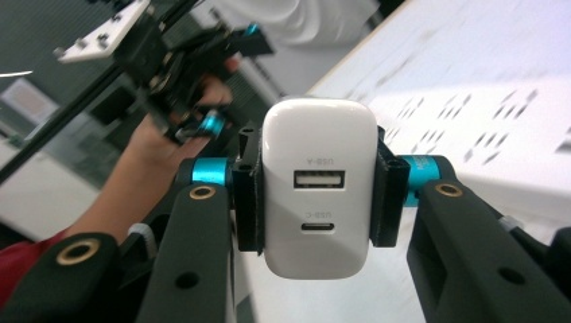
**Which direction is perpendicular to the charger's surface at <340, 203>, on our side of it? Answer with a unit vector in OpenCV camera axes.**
x=0.01, y=0.21, z=-0.98

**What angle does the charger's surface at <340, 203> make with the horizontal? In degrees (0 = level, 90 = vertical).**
76°.

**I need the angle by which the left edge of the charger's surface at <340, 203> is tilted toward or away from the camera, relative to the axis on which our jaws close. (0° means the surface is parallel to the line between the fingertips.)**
0°.

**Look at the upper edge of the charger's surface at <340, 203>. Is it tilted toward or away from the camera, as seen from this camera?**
Toward the camera.

